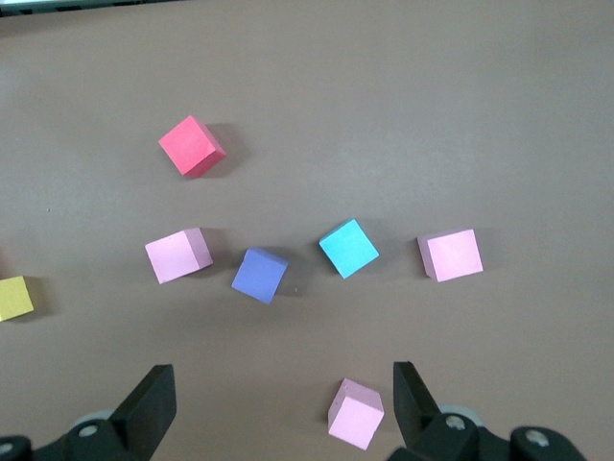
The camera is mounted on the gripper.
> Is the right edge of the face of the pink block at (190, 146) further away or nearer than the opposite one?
nearer
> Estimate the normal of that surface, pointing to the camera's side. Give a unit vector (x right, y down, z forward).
x=-0.10, y=0.06, z=-0.99
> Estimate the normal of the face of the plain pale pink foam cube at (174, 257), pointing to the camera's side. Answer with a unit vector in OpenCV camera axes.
x=-0.07, y=0.05, z=-1.00
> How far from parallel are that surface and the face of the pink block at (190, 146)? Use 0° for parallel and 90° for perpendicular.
2°
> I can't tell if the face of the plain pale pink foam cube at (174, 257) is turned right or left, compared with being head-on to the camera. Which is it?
left
